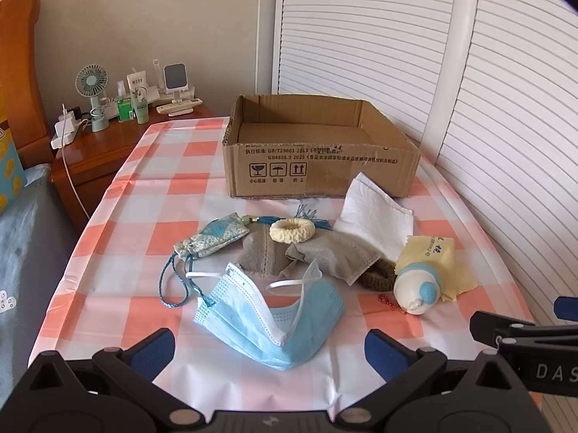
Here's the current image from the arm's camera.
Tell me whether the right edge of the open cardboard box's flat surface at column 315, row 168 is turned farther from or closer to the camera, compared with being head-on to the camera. farther from the camera
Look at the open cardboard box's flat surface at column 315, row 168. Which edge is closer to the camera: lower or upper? the upper edge
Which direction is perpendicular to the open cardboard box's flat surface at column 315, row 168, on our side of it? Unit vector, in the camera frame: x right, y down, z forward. (0.10, 0.64, -0.76)
